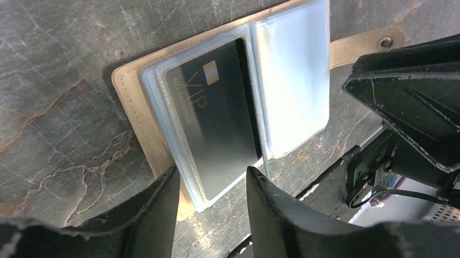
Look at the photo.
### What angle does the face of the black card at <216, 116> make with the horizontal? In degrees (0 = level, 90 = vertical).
4°

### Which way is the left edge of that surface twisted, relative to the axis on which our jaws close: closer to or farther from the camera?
closer to the camera

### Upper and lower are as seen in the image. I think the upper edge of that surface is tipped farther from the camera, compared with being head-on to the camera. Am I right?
no

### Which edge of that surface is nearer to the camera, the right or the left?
the left edge

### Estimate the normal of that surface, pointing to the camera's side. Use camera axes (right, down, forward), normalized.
(0.66, 0.25, -0.71)

